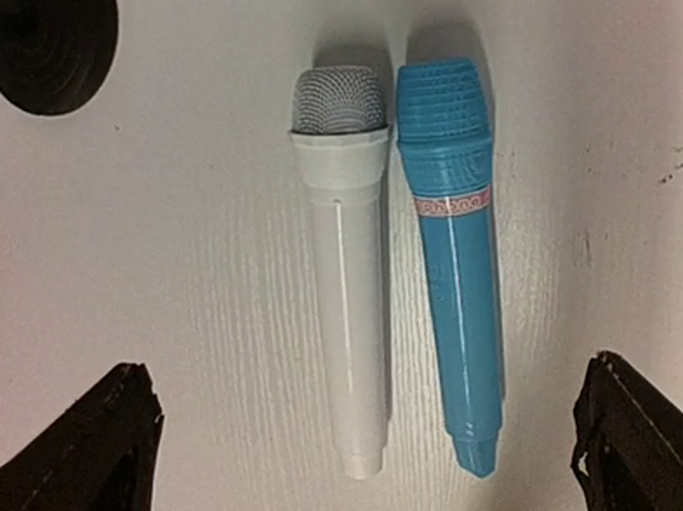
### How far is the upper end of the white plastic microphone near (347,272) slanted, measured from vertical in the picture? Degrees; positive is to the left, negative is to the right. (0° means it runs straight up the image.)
5

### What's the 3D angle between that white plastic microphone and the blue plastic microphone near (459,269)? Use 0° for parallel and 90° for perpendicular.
5°.

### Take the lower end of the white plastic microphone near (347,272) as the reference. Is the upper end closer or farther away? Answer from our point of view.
Closer.

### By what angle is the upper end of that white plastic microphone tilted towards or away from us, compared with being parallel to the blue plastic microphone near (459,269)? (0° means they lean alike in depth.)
3° towards.

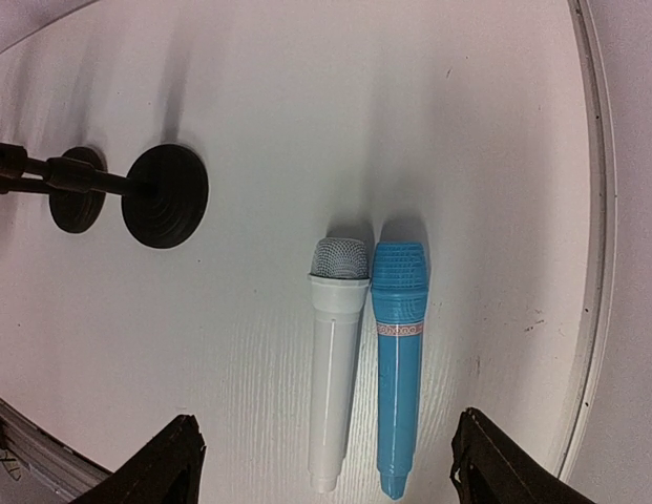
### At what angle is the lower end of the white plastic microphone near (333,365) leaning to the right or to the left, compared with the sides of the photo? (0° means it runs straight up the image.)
4° left.

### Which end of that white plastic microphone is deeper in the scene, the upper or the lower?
Lower.

